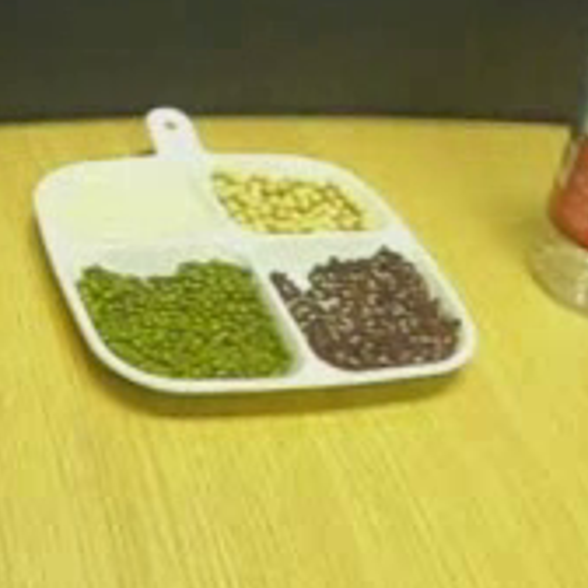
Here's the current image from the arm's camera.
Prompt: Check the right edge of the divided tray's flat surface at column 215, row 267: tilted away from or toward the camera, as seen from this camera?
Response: away

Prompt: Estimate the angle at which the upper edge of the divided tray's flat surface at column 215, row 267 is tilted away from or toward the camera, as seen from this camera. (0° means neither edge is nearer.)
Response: 51 deg away

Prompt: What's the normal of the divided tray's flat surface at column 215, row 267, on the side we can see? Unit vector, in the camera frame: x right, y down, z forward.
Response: x=0.17, y=-0.75, z=-0.64

